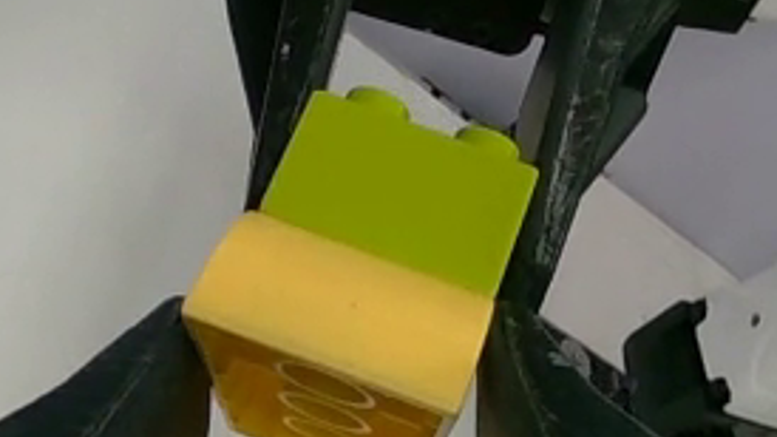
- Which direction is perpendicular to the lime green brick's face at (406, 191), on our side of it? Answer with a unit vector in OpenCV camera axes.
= (0.05, -0.39, -0.92)
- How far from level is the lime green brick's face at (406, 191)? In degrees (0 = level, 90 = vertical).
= 40°
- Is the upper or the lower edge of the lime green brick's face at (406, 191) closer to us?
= lower
